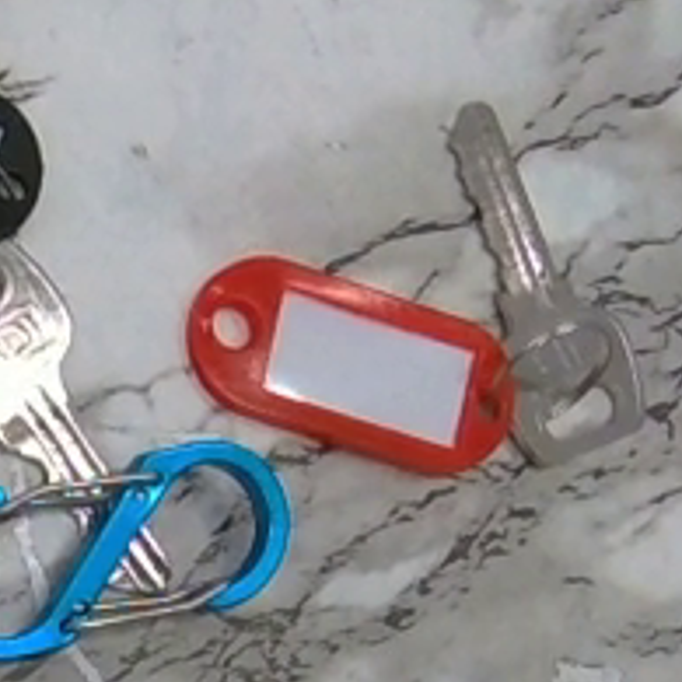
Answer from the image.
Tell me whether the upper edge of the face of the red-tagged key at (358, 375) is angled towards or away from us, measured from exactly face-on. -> Away
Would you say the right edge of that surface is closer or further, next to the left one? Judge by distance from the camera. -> Further
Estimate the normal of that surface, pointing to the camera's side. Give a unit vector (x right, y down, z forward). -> x=0.52, y=-0.26, z=-0.82
